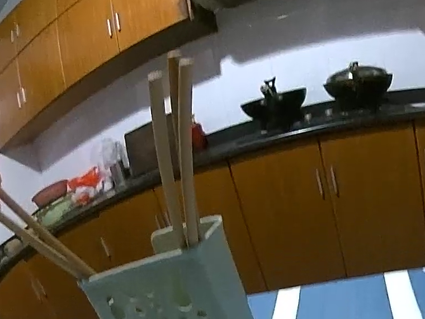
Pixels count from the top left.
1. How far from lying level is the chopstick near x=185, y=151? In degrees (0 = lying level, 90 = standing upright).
59 deg
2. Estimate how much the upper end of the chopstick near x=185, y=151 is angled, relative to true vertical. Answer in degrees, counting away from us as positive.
-29
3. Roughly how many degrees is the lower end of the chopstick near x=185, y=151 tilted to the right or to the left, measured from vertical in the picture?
3 deg right
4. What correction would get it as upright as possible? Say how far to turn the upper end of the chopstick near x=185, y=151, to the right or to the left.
Turn it 12 deg left
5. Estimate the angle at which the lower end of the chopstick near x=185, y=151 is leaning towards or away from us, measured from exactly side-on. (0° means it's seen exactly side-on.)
31 deg away
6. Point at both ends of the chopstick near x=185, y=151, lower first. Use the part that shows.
x=194, y=245 and x=184, y=58
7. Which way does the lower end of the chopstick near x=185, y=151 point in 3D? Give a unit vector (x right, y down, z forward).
x=0.04, y=0.86, z=0.51
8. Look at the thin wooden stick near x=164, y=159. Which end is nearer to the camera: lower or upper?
Upper
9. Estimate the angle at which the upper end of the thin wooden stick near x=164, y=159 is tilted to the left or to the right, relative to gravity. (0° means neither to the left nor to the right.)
7 deg right
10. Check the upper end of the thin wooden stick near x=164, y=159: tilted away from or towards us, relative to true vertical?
Towards
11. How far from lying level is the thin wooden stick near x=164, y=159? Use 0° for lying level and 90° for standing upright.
63 deg
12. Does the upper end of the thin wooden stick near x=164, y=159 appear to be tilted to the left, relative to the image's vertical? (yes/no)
Yes
